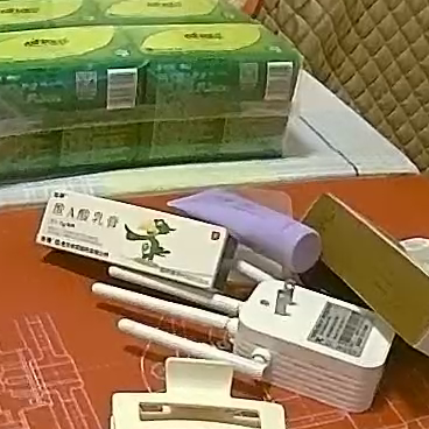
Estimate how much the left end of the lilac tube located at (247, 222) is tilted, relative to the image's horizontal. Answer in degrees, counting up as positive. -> 25
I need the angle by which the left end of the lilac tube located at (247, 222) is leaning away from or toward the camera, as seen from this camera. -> 42 degrees away from the camera
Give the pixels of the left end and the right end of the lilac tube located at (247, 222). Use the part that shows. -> (174, 189) and (319, 256)
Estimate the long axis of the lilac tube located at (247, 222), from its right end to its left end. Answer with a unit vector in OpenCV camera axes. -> (-0.65, -0.30, 0.69)
